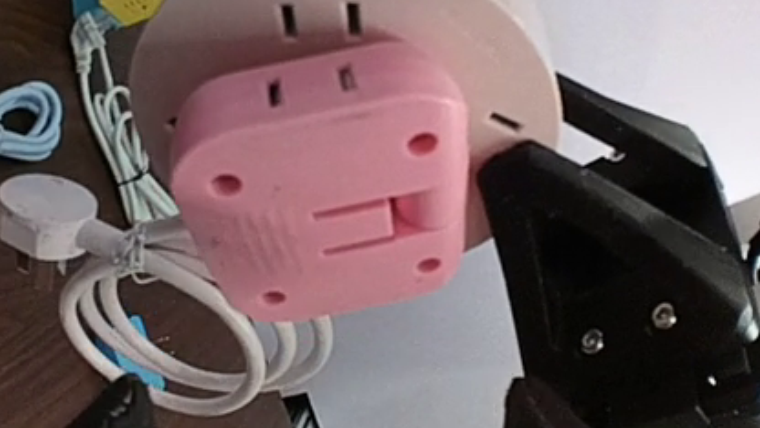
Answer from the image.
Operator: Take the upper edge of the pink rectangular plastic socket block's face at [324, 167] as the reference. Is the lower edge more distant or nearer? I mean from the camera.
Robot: More distant.
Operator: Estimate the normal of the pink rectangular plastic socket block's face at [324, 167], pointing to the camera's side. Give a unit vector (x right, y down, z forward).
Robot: x=0.17, y=0.75, z=-0.64
